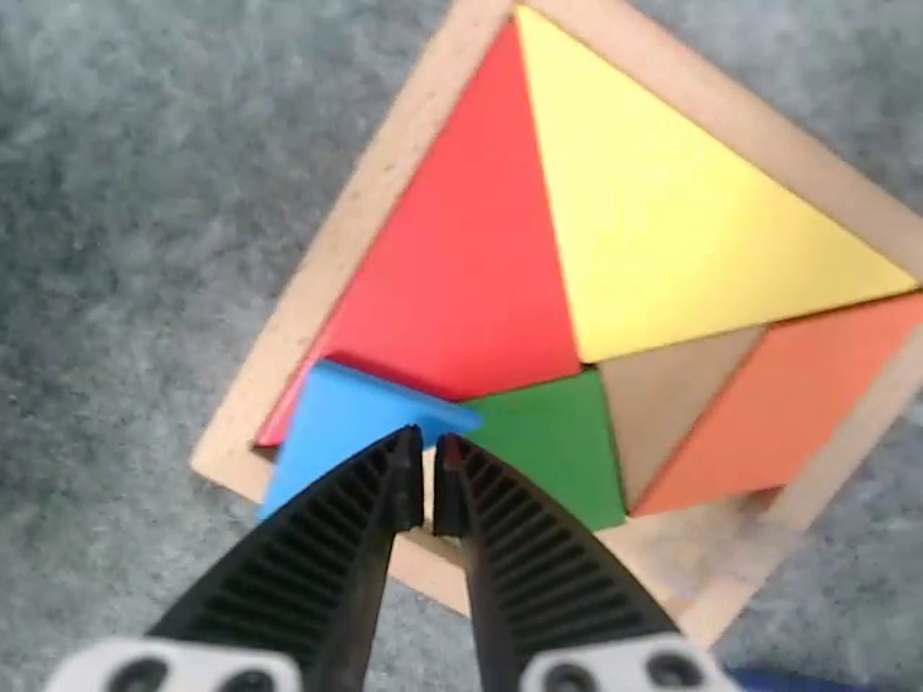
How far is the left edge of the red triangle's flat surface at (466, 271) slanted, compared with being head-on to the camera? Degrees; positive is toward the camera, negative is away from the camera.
0
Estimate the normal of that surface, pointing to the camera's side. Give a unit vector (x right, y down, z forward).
[0.00, 0.22, -0.98]
